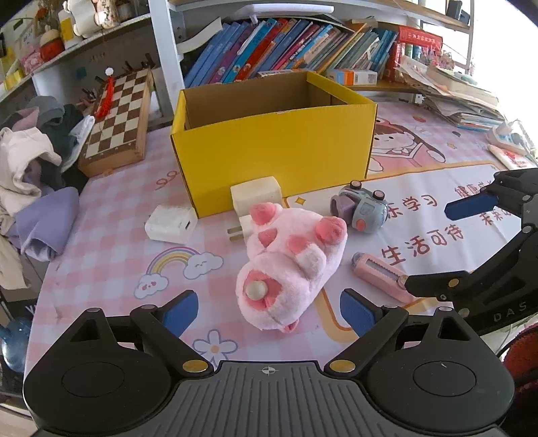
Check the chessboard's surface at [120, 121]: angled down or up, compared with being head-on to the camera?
Up.

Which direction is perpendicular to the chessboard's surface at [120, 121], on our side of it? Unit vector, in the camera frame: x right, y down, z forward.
x=0.02, y=-0.35, z=-0.94

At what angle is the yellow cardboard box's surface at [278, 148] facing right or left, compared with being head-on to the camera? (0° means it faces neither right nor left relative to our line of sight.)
19 degrees right.

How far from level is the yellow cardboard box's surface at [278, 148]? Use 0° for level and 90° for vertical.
89 degrees.

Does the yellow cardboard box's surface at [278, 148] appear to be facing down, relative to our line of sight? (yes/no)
Yes.

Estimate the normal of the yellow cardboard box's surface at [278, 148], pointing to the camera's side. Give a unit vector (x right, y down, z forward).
x=0.26, y=0.67, z=-0.69

